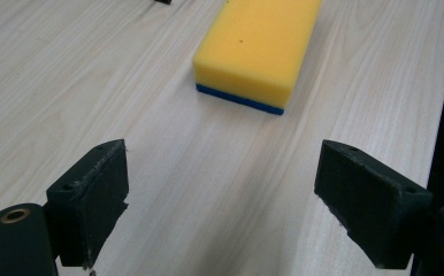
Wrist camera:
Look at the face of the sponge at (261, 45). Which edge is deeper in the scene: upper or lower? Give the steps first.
Normal (right, down, forward): x=0.00, y=-0.43, z=-0.90
Result: The upper edge
